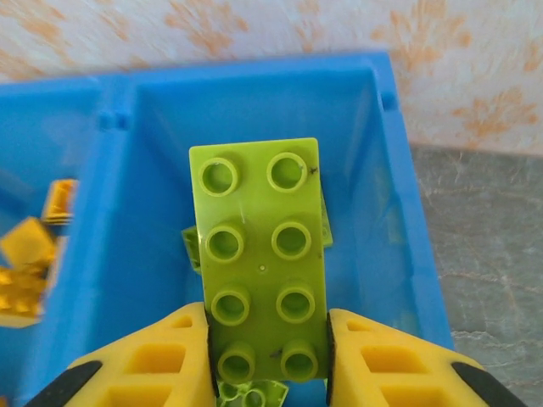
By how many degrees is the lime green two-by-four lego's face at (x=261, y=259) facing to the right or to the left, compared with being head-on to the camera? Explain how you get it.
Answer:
Normal (right, down, forward): x=-0.04, y=0.09, z=-0.99
Result: Left by 4°
